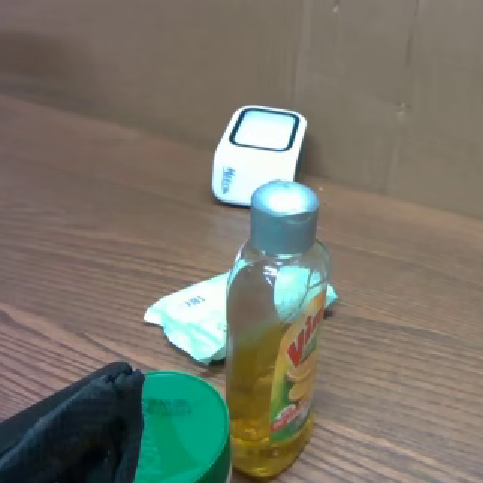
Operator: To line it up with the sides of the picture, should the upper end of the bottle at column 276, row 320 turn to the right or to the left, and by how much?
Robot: turn it left by 5°
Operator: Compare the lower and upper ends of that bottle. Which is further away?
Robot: lower
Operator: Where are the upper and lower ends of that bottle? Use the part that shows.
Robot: column 288, row 182 and column 264, row 476
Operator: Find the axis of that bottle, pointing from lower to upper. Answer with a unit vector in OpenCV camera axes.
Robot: (0.04, -0.92, -0.39)
